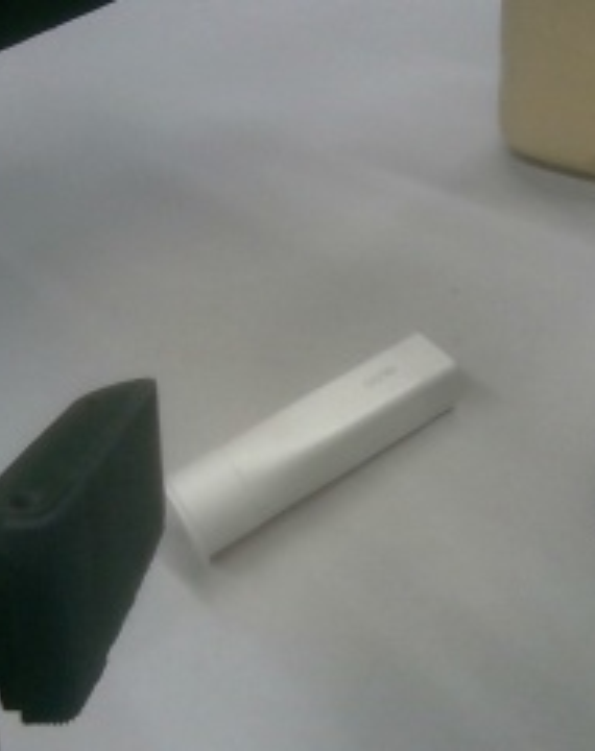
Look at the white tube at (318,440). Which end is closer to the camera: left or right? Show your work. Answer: Ends: left (180,520); right (453,361)
Axis, right to left (right, down, forward): x=-0.85, y=0.46, z=-0.27
Result: left
